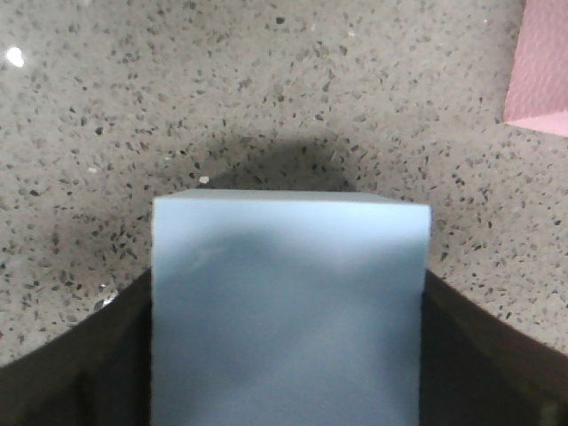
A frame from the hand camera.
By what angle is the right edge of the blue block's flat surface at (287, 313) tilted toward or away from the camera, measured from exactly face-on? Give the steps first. Normal (right, down, forward): [0.08, 0.06, -1.00]
Result: Away by 5 degrees.
